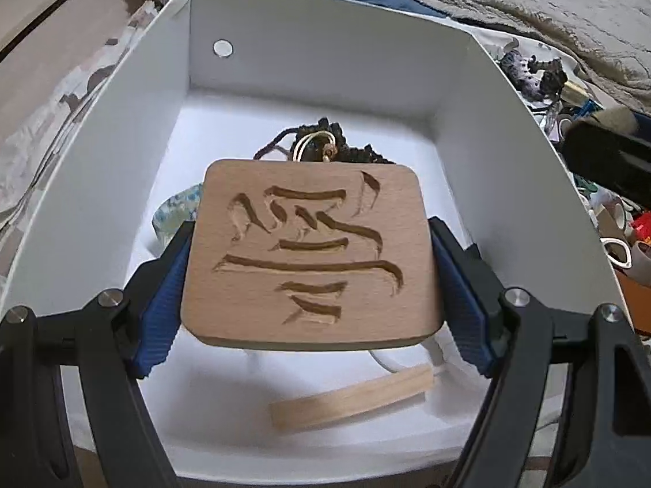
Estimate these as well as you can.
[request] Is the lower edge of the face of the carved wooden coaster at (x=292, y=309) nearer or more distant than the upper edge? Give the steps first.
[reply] Normal (right, down, forward): (0.10, -0.41, -0.91)
Result: Nearer.
